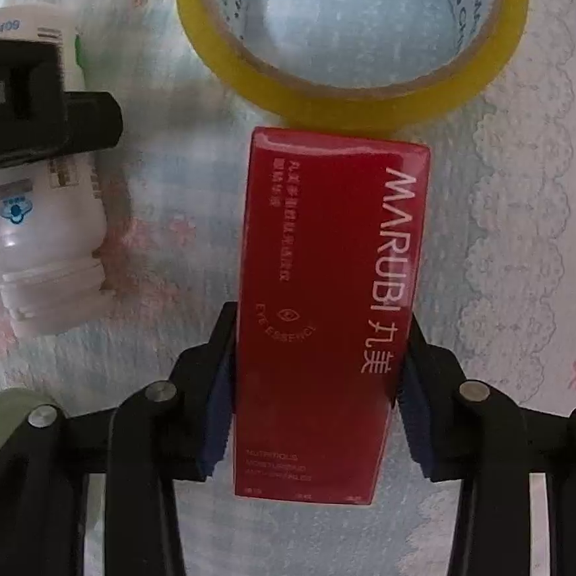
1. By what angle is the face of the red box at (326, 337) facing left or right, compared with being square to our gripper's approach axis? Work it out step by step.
Normal (right, down, forward): [-0.11, 0.25, -0.96]
Fingers: [0.05, -0.44, 0.90]
Result: 3° left
